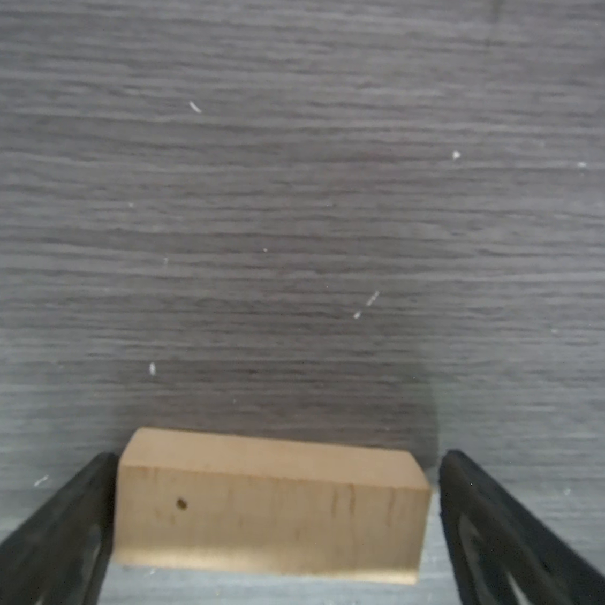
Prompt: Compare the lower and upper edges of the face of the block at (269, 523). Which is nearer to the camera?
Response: upper

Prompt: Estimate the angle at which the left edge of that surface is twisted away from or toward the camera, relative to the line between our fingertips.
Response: 2° toward

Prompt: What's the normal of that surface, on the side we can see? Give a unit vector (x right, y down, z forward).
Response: (0.12, 0.21, -0.97)

